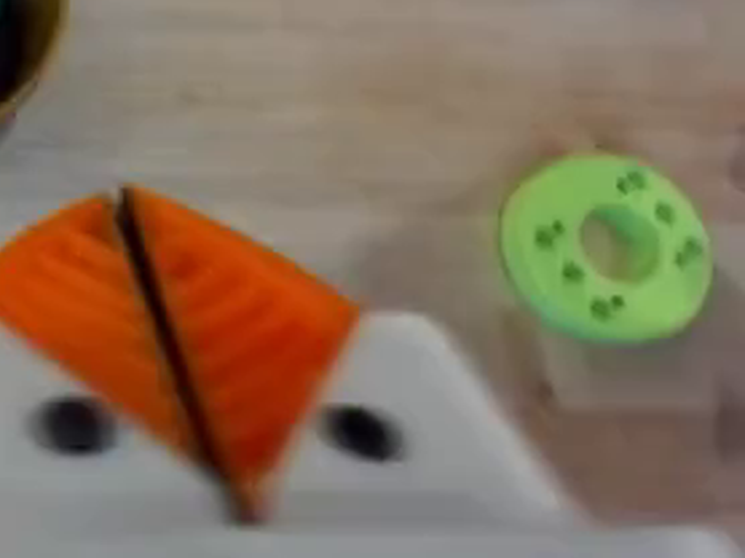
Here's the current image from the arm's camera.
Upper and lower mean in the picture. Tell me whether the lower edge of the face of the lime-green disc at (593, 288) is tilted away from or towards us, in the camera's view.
towards us
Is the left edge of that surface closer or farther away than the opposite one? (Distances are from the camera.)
closer
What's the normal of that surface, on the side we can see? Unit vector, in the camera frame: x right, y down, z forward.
x=0.44, y=-0.19, z=-0.88
